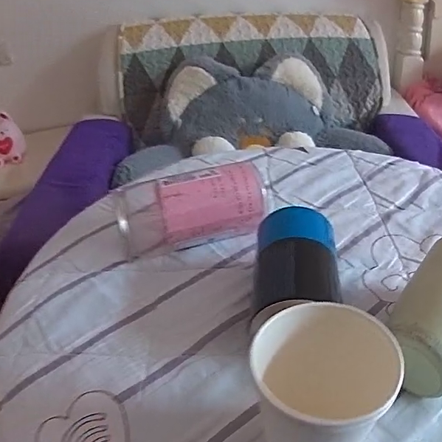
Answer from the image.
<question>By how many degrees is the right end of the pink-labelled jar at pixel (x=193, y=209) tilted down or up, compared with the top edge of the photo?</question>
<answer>Up by 14 degrees</answer>
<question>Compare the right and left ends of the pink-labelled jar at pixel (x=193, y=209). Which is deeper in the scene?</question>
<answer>Right</answer>
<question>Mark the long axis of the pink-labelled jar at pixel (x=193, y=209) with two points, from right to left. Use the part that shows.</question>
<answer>(x=267, y=191) and (x=118, y=228)</answer>
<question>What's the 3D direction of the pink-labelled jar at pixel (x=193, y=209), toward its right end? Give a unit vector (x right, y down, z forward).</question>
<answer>(0.95, -0.24, 0.19)</answer>
